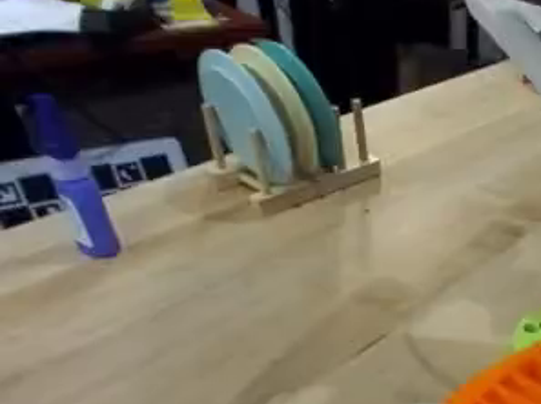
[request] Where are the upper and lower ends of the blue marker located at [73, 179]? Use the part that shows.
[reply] [38, 95] and [105, 257]
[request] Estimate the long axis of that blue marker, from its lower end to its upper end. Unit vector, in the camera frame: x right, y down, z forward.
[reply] (-0.19, -0.92, -0.33)
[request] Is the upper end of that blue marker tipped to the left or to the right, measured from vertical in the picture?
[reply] To the left
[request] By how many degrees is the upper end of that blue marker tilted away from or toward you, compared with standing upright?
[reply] 7° away from me
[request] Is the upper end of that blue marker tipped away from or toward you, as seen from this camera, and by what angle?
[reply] 16° toward me
